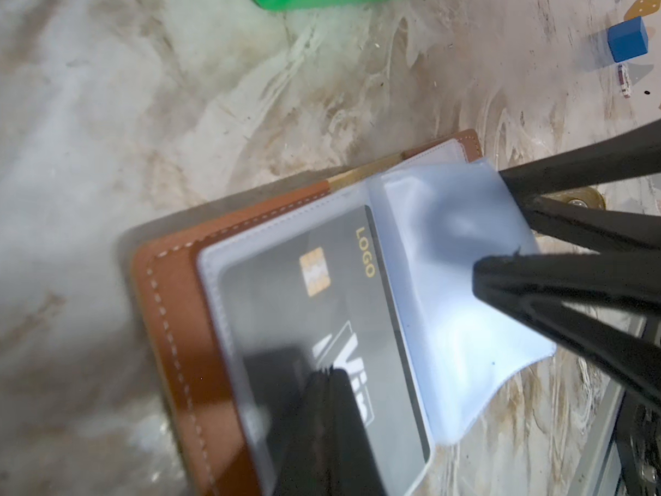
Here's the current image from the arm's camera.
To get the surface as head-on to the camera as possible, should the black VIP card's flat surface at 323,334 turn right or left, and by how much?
Turn it left by 38 degrees.
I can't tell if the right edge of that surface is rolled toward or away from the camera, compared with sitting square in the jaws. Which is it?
Away from the camera.
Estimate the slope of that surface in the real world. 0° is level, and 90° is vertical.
1 degree.
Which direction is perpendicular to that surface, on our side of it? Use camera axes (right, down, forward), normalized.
[0.63, -0.01, -0.78]
